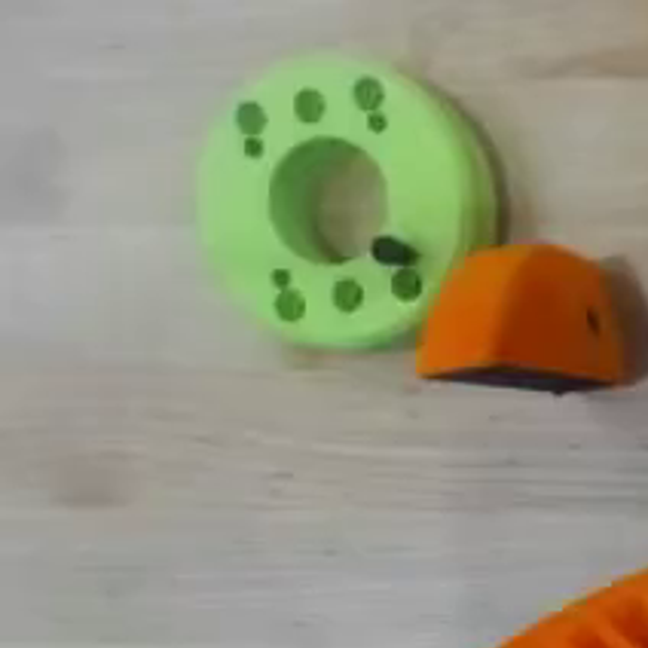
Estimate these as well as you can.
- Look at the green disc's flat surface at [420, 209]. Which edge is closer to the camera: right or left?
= right
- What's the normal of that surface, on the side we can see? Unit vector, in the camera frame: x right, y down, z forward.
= (-0.57, -0.07, -0.82)
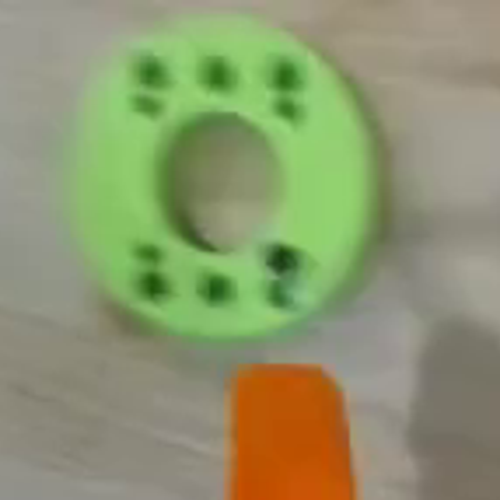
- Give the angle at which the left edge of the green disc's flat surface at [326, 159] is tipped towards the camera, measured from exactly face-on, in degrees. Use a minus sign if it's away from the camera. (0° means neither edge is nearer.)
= -9
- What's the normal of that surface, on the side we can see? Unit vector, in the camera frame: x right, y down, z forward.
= (-0.21, -0.03, -0.98)
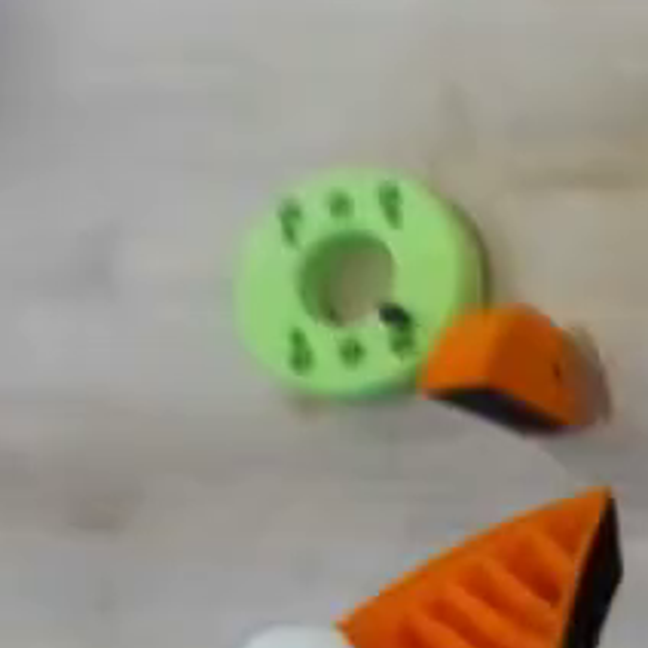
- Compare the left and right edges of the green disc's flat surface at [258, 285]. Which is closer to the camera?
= right
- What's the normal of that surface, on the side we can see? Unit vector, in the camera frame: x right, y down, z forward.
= (-0.51, -0.26, -0.82)
